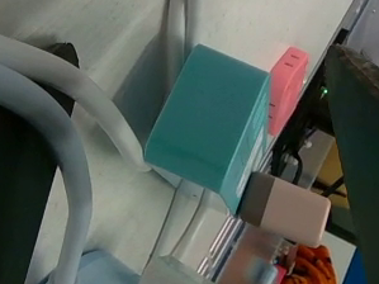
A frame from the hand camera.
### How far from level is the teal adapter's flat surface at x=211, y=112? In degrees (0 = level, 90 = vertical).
80°

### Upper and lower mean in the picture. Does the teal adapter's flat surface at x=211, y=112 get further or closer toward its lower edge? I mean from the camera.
closer

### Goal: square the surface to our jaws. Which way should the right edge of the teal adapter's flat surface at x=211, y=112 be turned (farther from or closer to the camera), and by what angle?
turn it closer to the camera by 1°

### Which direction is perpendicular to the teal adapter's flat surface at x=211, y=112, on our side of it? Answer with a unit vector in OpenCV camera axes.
(-0.03, -0.24, -0.97)

